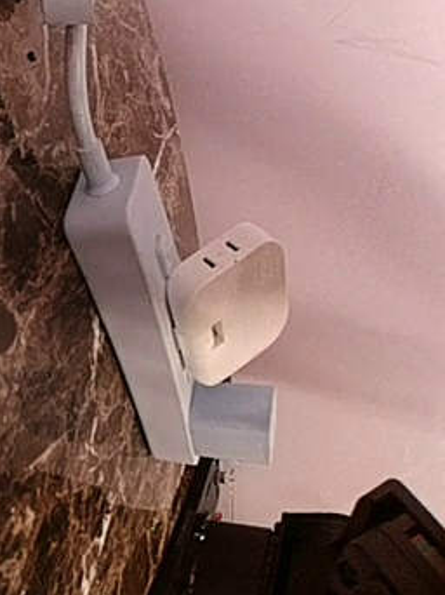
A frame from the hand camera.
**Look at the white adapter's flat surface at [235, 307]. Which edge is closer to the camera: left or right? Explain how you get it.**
Normal (right, down, forward): [0.58, 0.52, -0.62]
Result: The left edge

